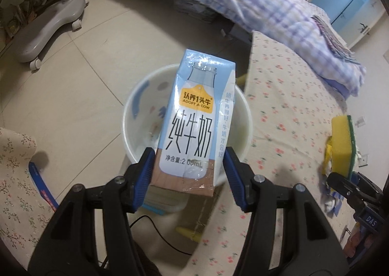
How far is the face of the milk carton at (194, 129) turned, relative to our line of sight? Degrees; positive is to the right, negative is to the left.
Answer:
12
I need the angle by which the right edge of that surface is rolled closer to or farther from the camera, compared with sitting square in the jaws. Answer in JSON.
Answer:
{"direction": "farther", "degrees": 9}
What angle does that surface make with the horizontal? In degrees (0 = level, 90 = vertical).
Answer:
7°.
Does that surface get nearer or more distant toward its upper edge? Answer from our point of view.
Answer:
More distant.
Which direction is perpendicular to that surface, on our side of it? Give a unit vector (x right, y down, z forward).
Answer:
x=0.20, y=-0.11, z=-0.97
